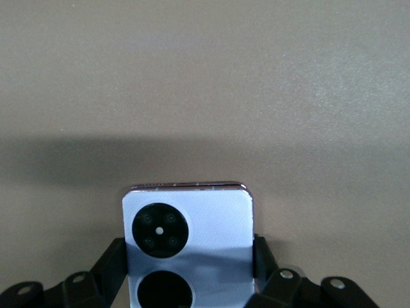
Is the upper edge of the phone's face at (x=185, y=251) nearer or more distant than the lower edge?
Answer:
Nearer.
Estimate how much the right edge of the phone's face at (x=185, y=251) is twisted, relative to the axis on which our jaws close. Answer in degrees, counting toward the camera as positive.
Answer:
2
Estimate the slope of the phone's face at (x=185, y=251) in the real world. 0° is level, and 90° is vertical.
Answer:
3 degrees.
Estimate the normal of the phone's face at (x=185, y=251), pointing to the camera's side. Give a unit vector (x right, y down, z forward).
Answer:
[-0.03, 0.08, -1.00]
